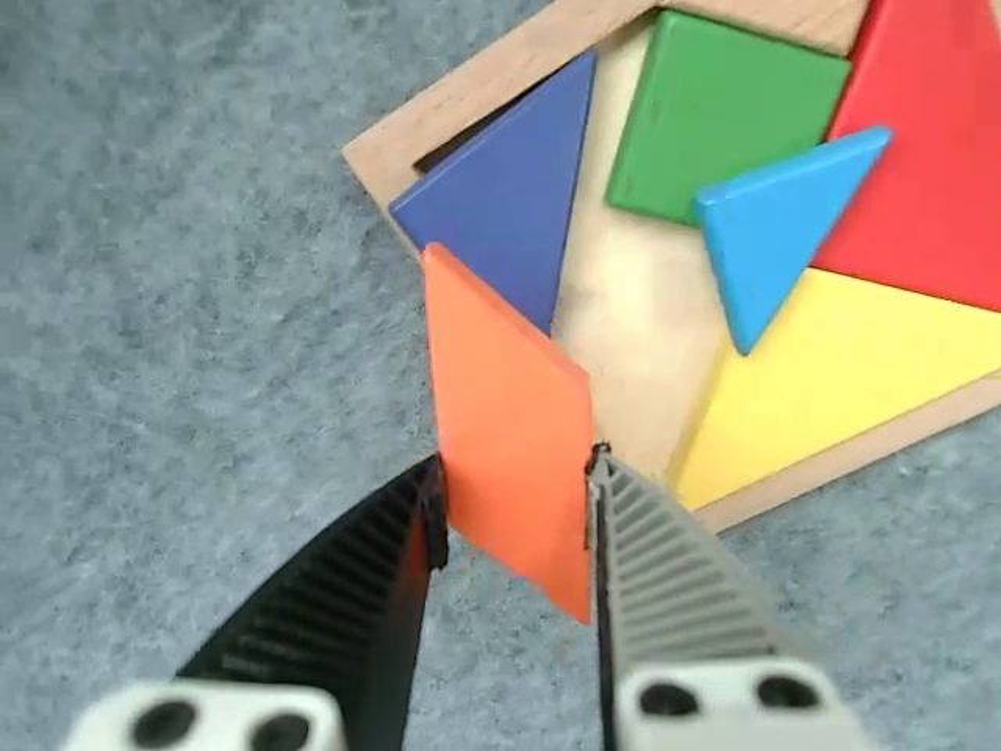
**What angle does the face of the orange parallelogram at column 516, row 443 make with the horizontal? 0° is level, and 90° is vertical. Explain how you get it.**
Normal (right, down, forward): [-0.27, 0.39, -0.88]
Up: [0.00, 0.44, -0.90]
Result: 16°.

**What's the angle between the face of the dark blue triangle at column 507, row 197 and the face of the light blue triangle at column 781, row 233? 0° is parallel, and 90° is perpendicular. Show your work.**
Normal (right, down, forward): [0.15, 0.37, -0.92]
Other normal: [0.00, 0.46, -0.89]
Result: 10°.

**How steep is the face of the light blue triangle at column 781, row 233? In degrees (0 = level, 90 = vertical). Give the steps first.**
Normal (right, down, forward): [0.00, 0.46, -0.89]
Up: [0.00, 0.44, -0.90]
Result: 1°.

